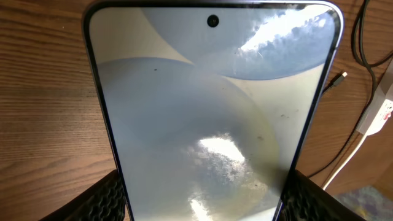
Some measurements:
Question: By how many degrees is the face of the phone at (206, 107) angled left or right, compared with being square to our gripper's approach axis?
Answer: Right by 1 degree

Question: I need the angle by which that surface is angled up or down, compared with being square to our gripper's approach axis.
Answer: Down by 1 degree

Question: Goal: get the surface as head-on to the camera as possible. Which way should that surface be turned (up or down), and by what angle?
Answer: Turn it up by 26 degrees

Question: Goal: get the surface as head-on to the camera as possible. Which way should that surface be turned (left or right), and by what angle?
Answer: Turn it left by 3 degrees

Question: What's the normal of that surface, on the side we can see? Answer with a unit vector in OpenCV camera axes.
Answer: [0.00, 0.45, -0.89]

